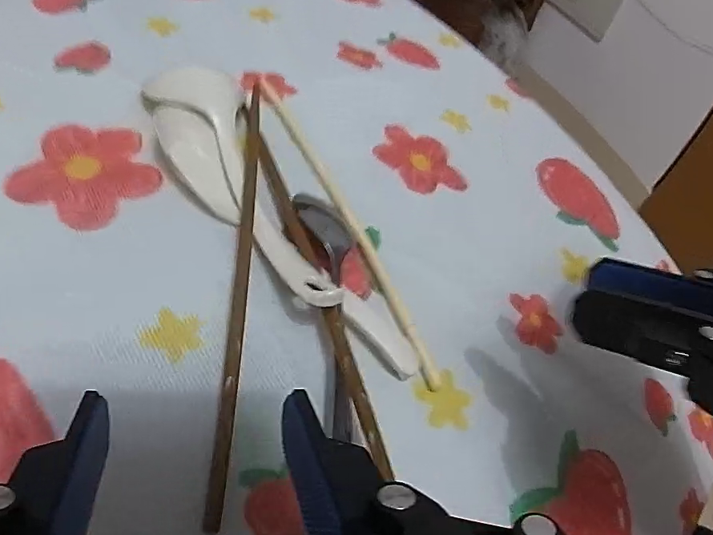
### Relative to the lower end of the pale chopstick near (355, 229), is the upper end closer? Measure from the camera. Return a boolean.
false

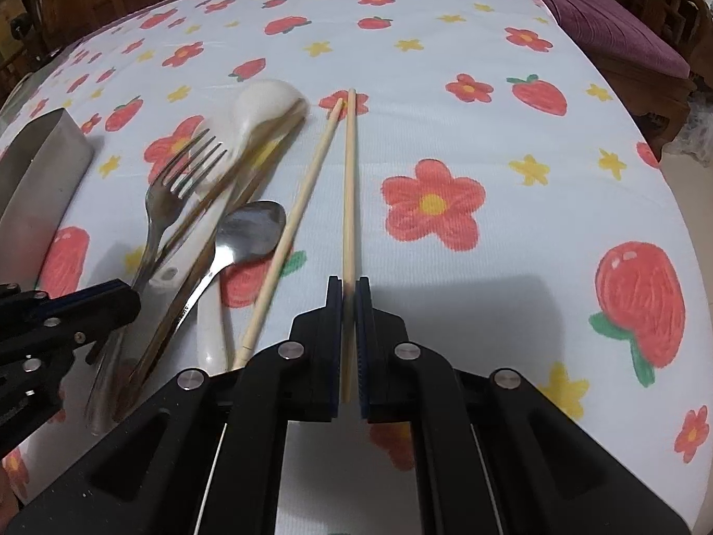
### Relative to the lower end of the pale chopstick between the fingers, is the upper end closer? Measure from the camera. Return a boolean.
false

